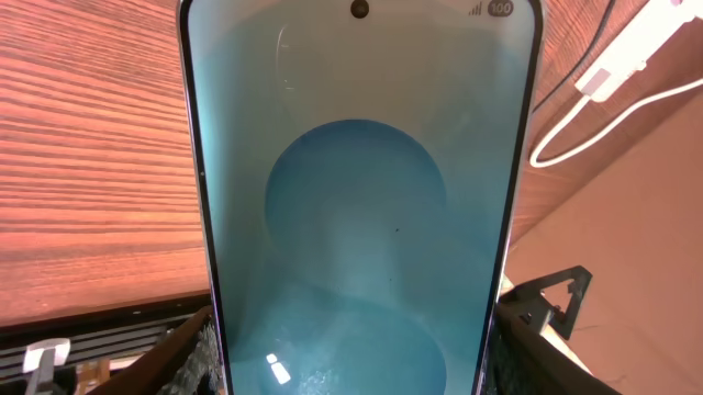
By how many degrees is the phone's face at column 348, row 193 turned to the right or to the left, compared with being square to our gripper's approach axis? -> 2° to the right.
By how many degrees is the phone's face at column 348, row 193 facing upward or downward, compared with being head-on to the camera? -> 19° downward.
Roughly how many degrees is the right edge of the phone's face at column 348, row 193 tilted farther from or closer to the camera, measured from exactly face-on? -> 1° farther from the camera.
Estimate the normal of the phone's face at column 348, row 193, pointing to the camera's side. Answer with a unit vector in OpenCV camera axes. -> (0.03, 0.34, -0.94)
